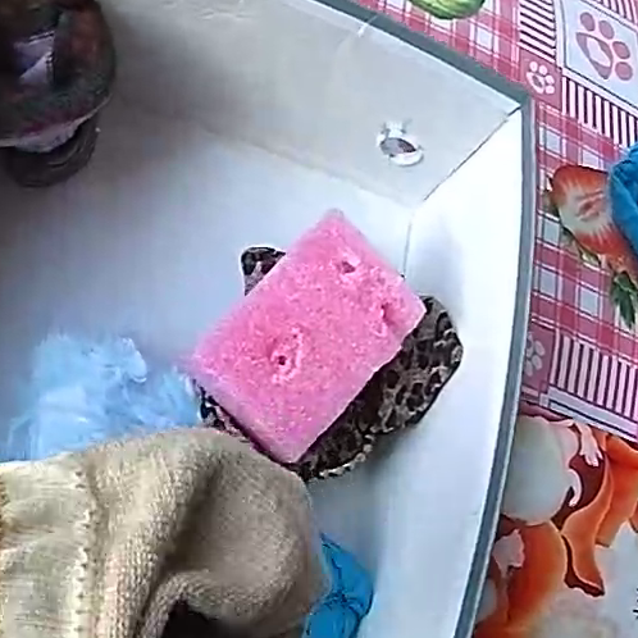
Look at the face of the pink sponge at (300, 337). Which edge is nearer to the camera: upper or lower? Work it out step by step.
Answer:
Normal (right, down, forward): x=0.34, y=-0.17, z=-0.92
Result: The lower edge.
